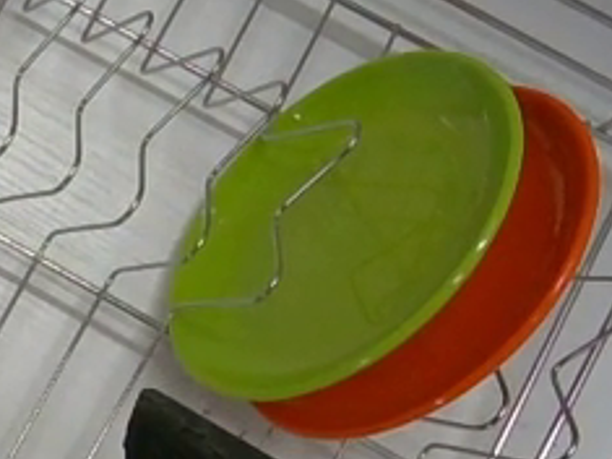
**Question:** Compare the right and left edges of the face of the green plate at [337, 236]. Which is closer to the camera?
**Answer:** The right edge.

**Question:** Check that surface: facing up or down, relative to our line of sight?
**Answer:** Up.

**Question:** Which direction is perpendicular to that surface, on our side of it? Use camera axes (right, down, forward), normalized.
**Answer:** x=-0.62, y=-0.53, z=-0.58

